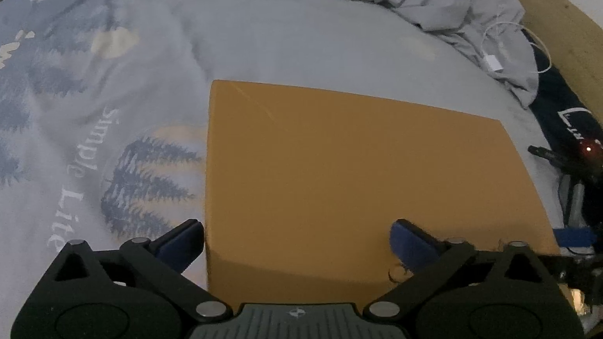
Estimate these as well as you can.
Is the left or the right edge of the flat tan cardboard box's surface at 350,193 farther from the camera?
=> right
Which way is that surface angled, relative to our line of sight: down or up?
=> up
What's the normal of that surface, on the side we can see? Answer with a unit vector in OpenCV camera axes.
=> x=0.26, y=-0.51, z=-0.82
